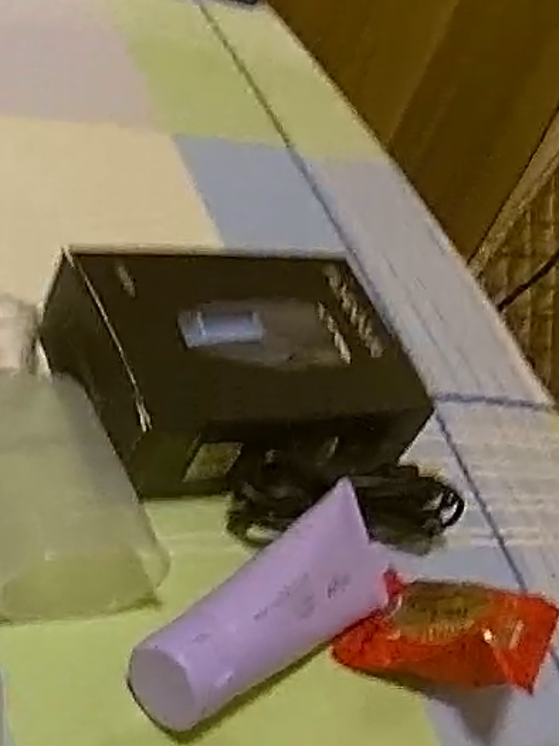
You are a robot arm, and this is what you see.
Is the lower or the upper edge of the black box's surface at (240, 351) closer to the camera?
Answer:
the lower edge
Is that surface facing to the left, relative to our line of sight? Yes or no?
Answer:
no
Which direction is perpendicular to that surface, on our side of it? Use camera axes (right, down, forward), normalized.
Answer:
(0.45, -0.63, -0.63)
